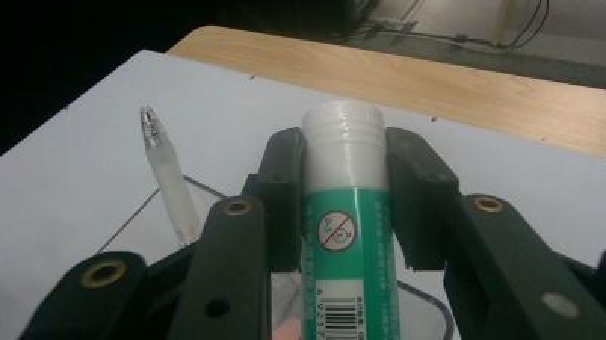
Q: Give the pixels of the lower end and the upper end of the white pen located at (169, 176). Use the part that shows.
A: (193, 242) and (143, 107)
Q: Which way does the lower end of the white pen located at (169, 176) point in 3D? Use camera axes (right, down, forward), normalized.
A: x=0.23, y=0.92, z=0.31
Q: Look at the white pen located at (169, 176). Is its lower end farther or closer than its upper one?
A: farther
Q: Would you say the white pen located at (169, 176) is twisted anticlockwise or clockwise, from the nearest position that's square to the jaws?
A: anticlockwise
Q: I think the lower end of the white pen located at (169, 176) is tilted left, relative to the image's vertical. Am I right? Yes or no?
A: no
